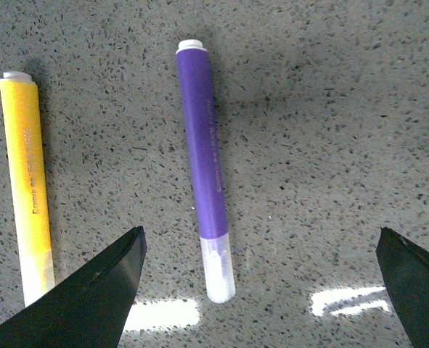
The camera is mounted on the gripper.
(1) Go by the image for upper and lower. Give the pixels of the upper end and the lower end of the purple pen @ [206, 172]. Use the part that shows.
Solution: [190, 39] and [222, 302]
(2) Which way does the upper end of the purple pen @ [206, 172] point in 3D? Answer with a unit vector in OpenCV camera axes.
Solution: [-0.12, -0.99, -0.09]
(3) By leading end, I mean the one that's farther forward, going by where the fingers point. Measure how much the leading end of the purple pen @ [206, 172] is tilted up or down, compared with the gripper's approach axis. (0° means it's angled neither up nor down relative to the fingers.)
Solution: 66 deg up
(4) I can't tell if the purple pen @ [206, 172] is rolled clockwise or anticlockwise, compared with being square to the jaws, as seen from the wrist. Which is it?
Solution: anticlockwise
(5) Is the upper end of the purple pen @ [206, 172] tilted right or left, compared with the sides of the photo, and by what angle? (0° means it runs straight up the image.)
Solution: 7 deg left
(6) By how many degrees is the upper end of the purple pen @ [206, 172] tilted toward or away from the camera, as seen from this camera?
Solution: 5 deg toward the camera
